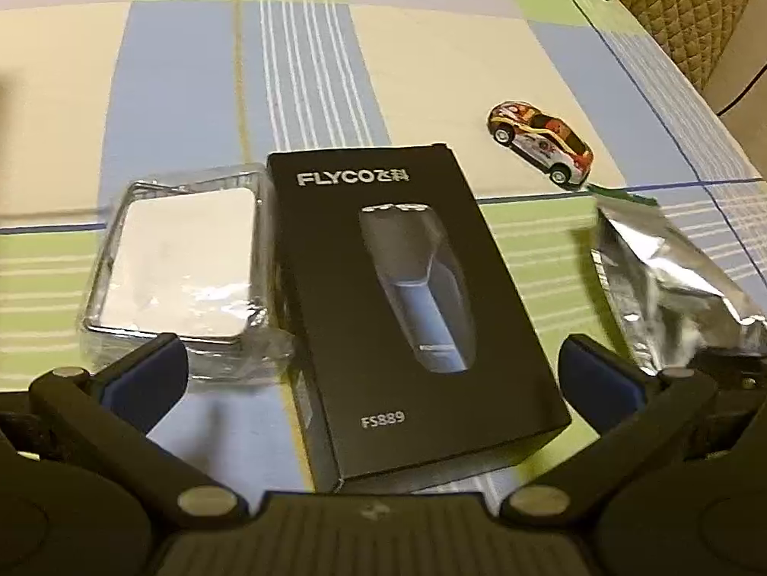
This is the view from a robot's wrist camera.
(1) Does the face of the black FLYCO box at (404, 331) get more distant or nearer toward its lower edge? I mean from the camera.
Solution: Nearer
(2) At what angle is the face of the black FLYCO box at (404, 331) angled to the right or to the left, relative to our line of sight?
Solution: 17° to the right
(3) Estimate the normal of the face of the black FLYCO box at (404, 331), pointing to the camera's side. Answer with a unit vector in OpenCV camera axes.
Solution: x=0.24, y=-0.52, z=-0.82
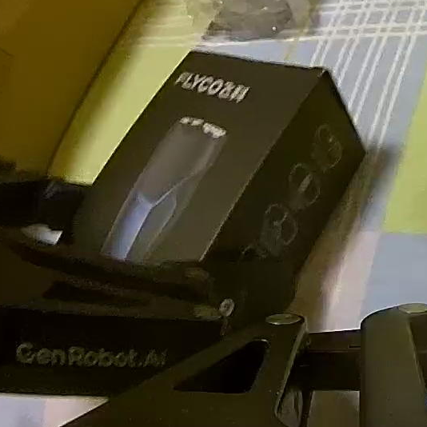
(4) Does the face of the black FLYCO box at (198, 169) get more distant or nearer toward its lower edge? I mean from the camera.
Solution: Nearer
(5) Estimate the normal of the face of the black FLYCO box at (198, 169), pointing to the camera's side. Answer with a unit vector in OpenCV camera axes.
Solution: x=-0.52, y=-0.51, z=-0.69
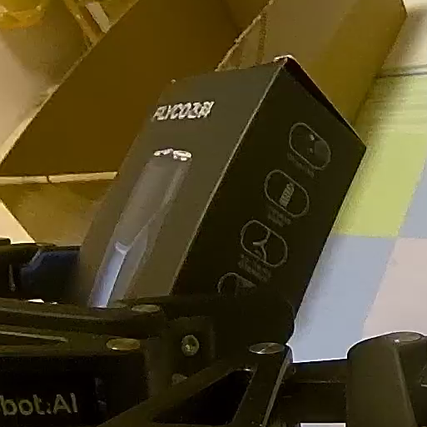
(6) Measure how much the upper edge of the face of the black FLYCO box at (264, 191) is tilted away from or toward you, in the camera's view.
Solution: 1° toward me
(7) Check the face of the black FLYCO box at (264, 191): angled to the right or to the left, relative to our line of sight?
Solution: To the right
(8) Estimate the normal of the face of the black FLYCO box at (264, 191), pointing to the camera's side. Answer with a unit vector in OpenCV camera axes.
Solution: x=0.46, y=0.04, z=-0.88
